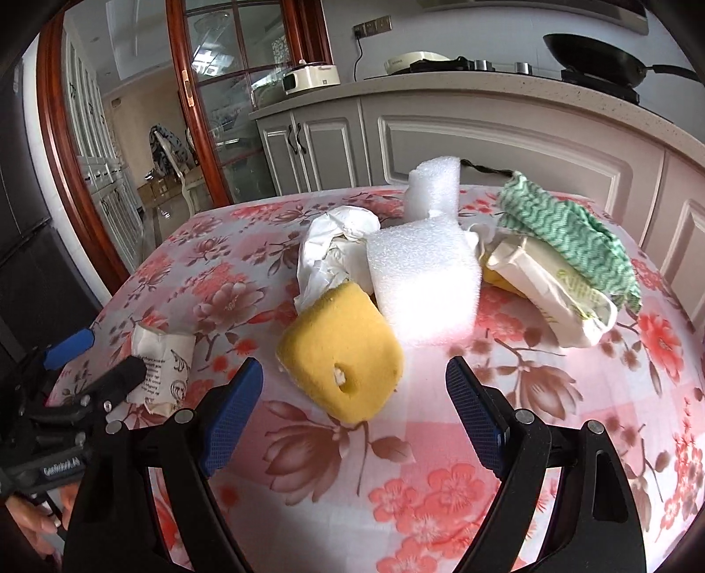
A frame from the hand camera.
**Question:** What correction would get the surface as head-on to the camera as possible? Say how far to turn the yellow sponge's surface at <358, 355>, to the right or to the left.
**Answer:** turn it 43° to the left

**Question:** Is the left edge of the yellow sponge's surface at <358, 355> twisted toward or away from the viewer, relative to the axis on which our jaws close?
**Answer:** toward the viewer

